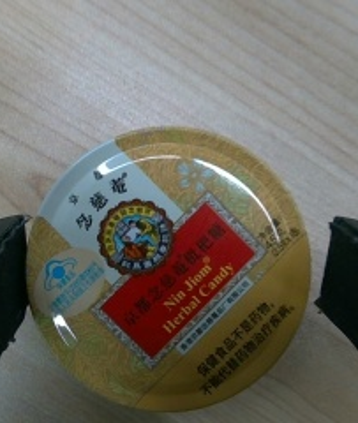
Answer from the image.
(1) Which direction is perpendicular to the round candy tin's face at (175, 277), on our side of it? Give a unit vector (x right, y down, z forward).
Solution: (0.10, 0.01, -1.00)
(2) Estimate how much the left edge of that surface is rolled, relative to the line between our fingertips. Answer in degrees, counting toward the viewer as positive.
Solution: 0
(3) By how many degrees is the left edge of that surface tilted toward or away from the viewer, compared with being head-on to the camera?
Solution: toward the viewer by 5°
